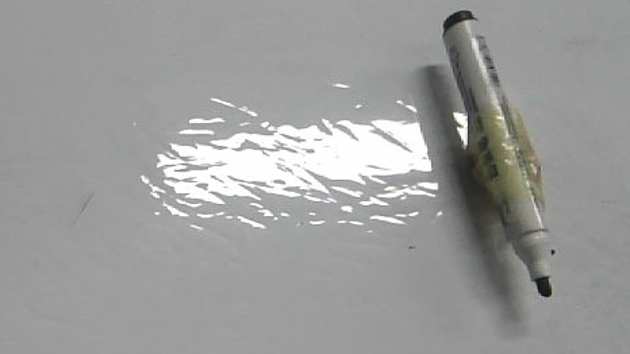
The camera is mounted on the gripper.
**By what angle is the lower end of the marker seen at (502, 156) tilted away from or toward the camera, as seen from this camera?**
toward the camera by 25 deg

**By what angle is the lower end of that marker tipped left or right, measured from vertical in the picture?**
right by 19 deg

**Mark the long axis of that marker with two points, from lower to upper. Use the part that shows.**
(549, 296) and (454, 13)

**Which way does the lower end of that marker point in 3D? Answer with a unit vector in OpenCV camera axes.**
x=0.21, y=0.87, z=-0.45

